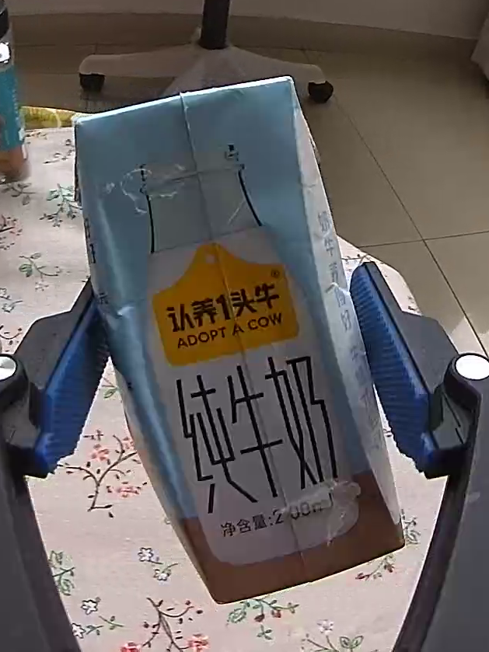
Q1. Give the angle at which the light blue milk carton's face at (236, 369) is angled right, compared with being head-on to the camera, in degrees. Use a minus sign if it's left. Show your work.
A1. Normal (right, down, forward): [0.06, 0.08, -1.00]
Result: 2

